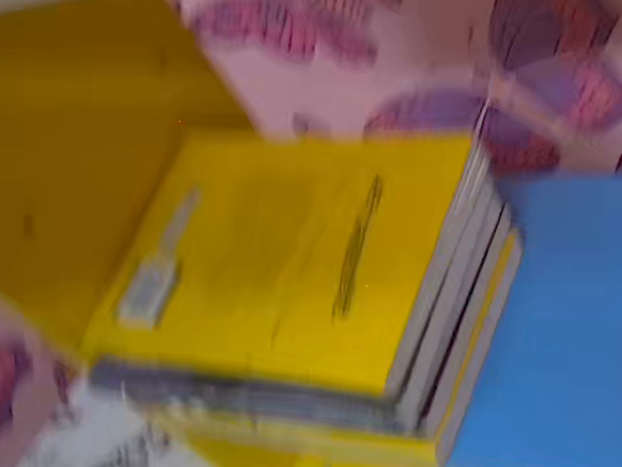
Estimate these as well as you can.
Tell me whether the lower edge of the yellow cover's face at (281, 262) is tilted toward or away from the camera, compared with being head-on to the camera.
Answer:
Toward
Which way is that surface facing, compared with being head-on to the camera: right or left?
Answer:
Left
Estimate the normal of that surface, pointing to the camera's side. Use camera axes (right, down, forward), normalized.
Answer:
(-0.54, -0.56, -0.63)
